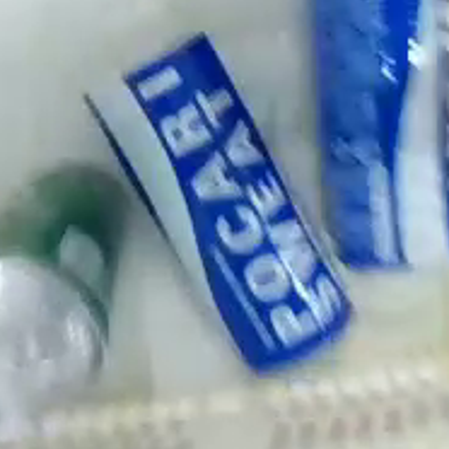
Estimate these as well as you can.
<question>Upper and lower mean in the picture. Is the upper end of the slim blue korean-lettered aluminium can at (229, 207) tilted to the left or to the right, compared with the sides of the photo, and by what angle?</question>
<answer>left by 27°</answer>
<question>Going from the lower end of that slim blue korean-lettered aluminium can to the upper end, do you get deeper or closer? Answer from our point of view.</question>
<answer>closer</answer>
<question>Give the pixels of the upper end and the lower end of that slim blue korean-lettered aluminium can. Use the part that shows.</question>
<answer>(154, 58) and (306, 354)</answer>
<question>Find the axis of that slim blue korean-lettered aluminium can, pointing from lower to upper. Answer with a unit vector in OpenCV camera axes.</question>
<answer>x=-0.45, y=-0.87, z=-0.19</answer>
